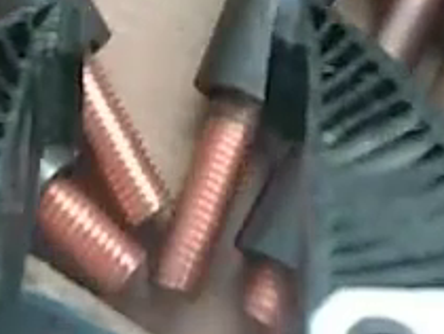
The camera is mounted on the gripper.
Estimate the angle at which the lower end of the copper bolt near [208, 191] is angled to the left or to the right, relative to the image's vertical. 18° left
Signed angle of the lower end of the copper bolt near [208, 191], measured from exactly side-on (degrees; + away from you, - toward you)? -4
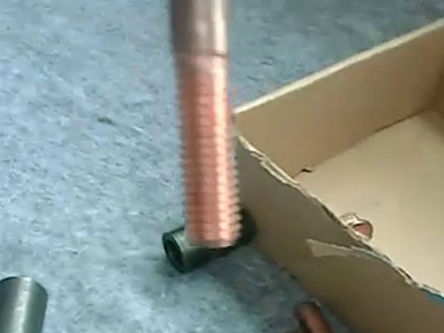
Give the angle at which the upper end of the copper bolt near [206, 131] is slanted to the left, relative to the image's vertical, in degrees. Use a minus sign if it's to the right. 5
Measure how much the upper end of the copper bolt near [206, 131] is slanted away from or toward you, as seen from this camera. 9° away
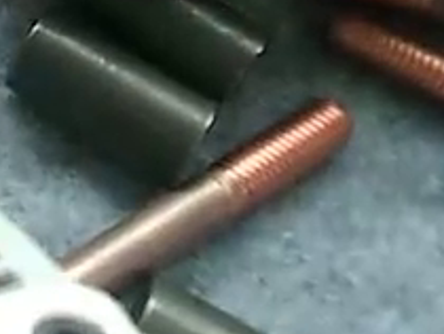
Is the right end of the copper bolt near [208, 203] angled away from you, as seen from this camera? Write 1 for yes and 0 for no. 1
